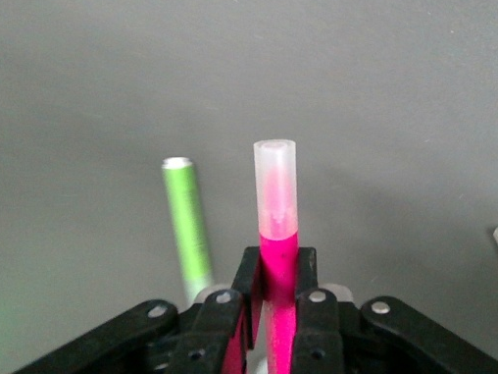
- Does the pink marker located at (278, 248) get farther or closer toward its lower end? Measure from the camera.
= Farther
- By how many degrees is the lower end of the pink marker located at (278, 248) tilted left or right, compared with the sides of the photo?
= Right by 2 degrees
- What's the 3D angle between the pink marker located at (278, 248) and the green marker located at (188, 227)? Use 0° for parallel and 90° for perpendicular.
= 4 degrees
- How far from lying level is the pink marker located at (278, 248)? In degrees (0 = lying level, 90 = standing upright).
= 1 degree
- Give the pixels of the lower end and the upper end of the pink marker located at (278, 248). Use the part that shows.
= (282, 373) and (275, 139)
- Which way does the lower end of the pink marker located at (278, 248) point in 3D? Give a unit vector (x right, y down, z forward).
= (0.05, 0.94, 0.32)
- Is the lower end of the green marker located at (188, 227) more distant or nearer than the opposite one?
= More distant
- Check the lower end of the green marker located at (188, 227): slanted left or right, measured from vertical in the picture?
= Right
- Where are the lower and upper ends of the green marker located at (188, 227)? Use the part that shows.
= (201, 302) and (177, 156)
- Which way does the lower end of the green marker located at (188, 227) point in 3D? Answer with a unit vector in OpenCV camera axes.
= (0.12, 0.94, 0.32)
